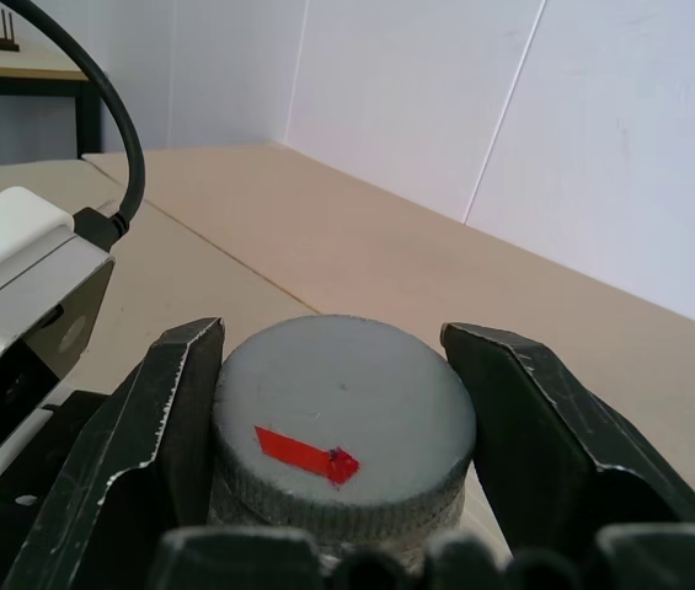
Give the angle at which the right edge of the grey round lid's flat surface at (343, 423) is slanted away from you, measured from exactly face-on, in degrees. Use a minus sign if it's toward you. 9
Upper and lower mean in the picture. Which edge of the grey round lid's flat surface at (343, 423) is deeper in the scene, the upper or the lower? Upper.
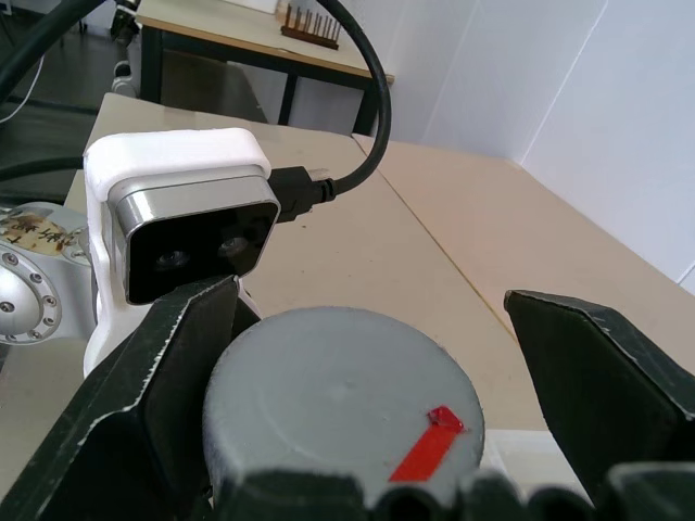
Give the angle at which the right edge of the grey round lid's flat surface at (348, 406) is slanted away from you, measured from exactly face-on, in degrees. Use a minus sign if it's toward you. 9
